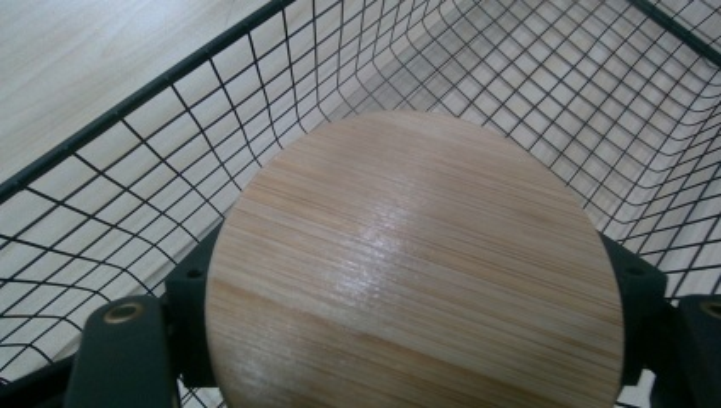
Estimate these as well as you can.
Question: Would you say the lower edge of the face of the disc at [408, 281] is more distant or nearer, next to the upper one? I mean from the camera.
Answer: Nearer.

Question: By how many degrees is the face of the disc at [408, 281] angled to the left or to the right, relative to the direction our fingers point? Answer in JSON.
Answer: {"direction": "right", "degrees": 1}

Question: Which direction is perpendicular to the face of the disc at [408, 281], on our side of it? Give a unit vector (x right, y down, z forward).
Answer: x=0.01, y=-0.38, z=-0.93

